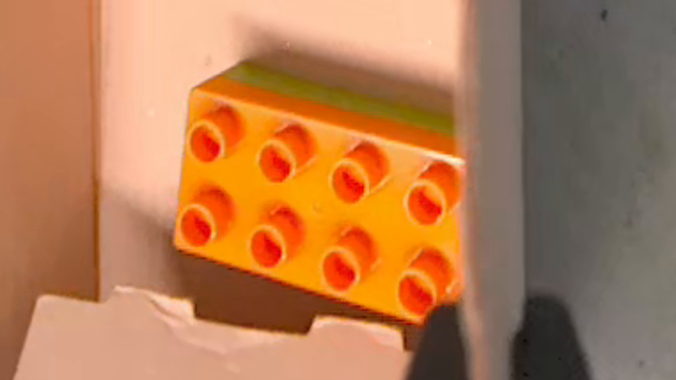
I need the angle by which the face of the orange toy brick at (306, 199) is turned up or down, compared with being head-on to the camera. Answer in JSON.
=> {"direction": "down", "degrees": 18}
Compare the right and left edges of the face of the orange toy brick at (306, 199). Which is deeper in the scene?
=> The left edge
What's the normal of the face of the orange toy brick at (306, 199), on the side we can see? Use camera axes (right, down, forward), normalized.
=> (-0.37, 0.29, -0.88)
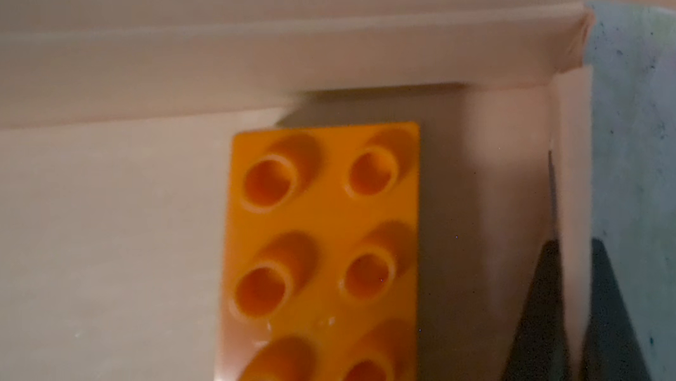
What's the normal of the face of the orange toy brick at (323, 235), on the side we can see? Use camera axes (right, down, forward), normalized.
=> (-0.26, 0.10, -0.96)
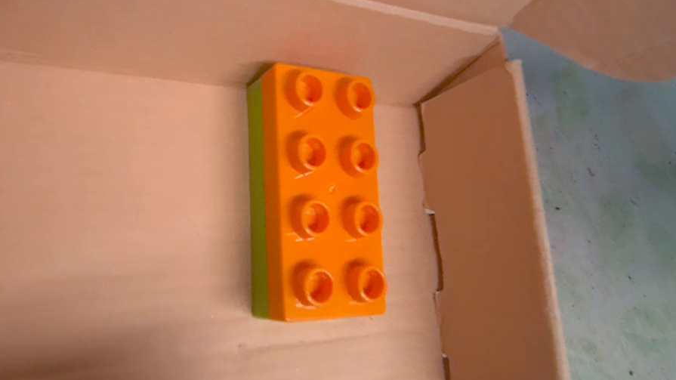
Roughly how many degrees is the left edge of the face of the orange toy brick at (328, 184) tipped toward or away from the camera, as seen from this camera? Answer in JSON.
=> {"direction": "toward", "degrees": 30}
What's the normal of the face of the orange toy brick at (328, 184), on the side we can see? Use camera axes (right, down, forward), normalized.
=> (0.51, -0.20, -0.84)
